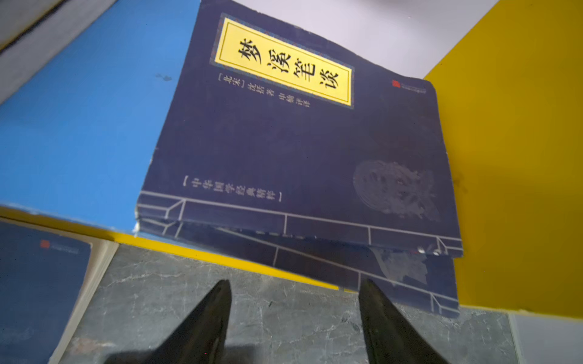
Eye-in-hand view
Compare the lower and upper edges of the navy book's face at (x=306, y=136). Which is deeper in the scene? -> upper
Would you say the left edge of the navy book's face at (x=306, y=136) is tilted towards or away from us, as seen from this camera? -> towards
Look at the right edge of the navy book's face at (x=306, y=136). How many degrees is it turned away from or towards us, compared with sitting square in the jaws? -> away by 16 degrees
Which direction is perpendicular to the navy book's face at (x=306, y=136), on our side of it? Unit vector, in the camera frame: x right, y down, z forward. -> [0.26, -0.31, -0.91]
